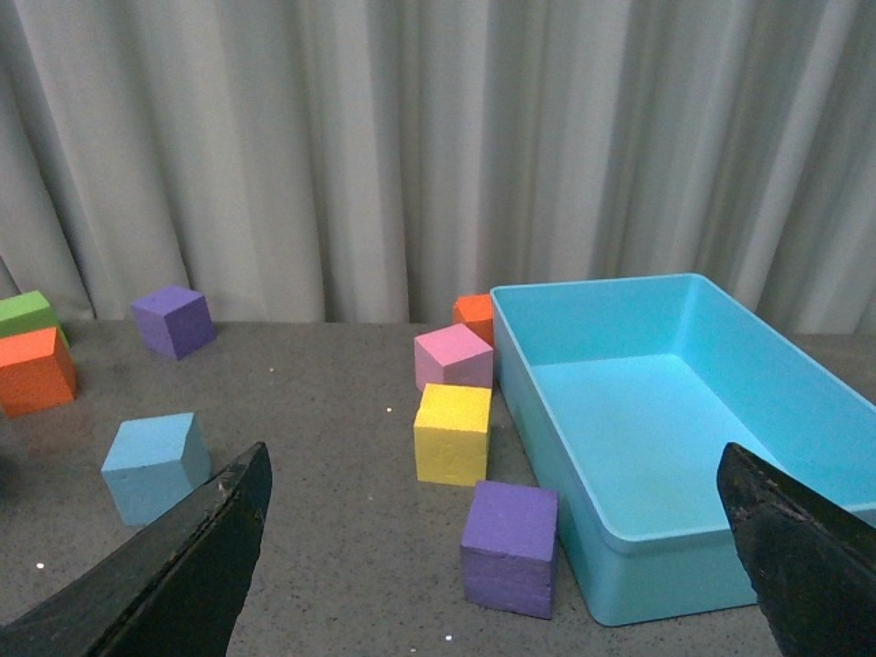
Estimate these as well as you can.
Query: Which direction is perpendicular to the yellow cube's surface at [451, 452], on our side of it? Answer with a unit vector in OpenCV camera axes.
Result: (-0.18, 0.54, -0.82)
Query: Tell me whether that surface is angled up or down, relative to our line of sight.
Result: down
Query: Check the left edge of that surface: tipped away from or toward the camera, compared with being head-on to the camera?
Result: away
